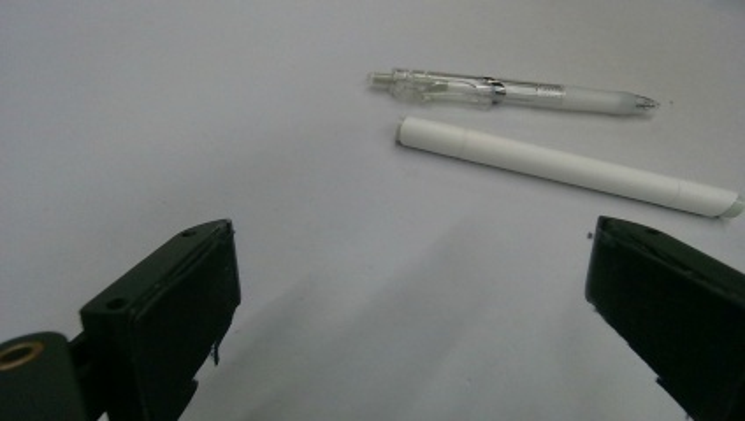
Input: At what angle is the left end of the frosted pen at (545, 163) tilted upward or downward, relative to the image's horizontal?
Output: up by 13 degrees
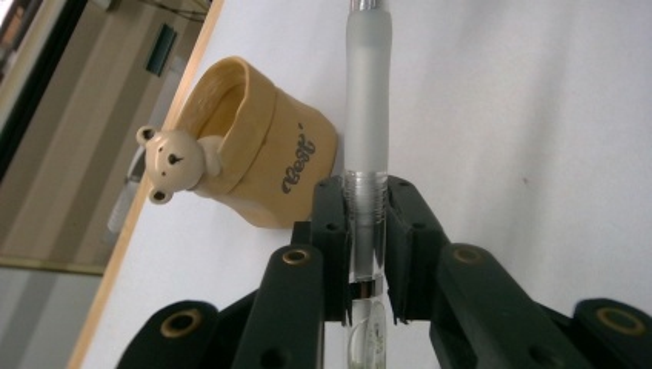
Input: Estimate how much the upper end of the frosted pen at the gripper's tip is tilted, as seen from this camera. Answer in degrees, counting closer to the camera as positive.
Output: -4
